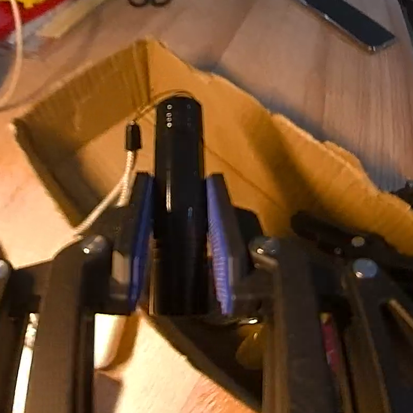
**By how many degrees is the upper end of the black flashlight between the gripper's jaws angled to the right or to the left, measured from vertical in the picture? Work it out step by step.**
Ends: upper (176, 95); lower (183, 316)
Result: left by 2°

